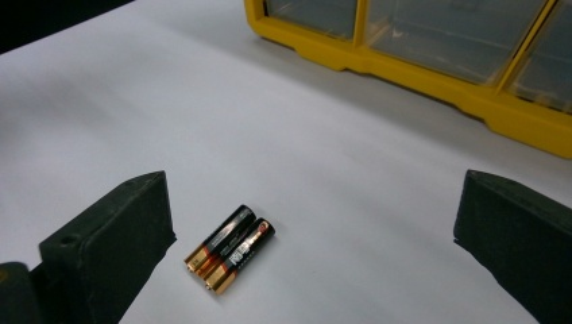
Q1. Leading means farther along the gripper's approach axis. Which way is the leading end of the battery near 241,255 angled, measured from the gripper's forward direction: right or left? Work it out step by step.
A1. Ends: upper 269,222; lower 210,291
Axis, lower to upper (right, down, forward): [0.63, -0.68, 0.38]
Fingers: [-0.01, -0.31, 0.95]
Result: Right

